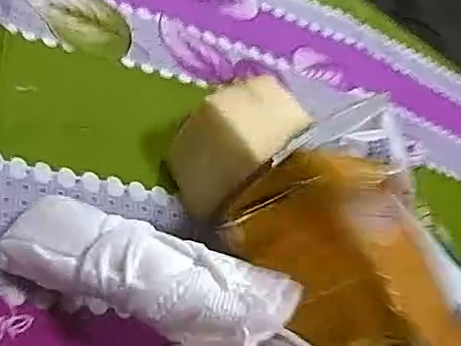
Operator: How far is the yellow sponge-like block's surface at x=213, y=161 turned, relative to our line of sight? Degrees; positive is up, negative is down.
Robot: -14
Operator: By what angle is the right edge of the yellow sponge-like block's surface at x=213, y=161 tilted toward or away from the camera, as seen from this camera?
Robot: 39 degrees toward the camera
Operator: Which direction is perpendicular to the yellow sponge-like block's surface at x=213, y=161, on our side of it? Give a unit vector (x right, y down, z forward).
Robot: (-0.60, 0.20, -0.78)
